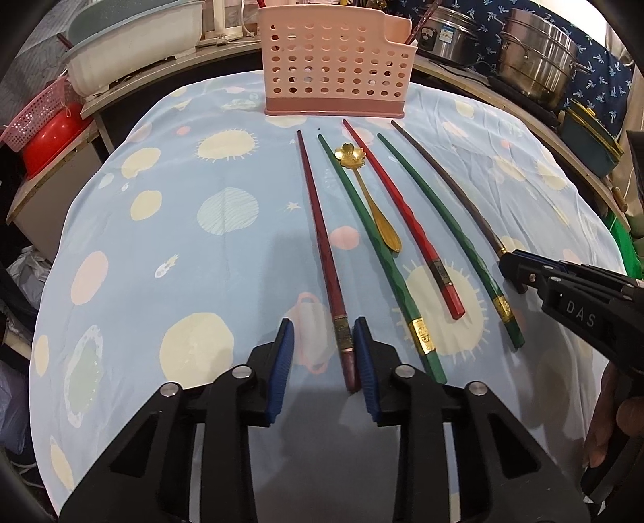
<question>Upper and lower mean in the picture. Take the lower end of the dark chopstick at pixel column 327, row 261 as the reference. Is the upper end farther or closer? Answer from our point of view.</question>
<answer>farther</answer>
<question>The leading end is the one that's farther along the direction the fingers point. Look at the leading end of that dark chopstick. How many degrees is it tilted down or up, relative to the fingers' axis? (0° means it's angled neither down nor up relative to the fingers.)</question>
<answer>42° up</answer>
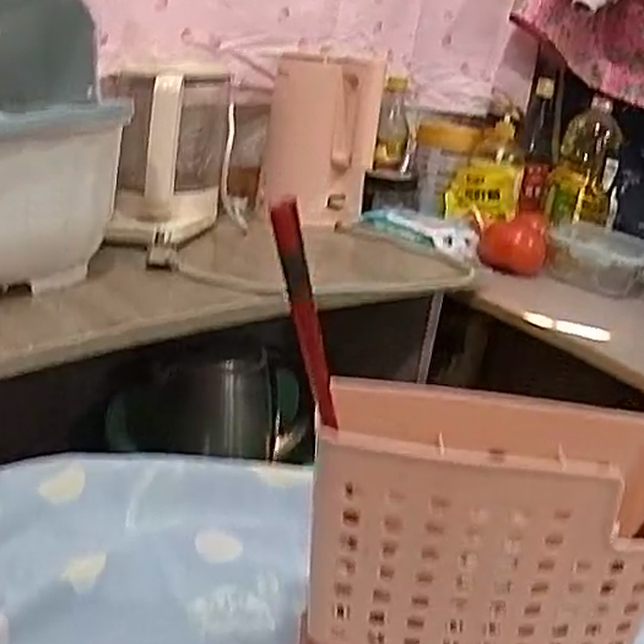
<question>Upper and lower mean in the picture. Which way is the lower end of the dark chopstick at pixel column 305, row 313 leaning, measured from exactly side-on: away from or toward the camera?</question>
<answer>away from the camera</answer>
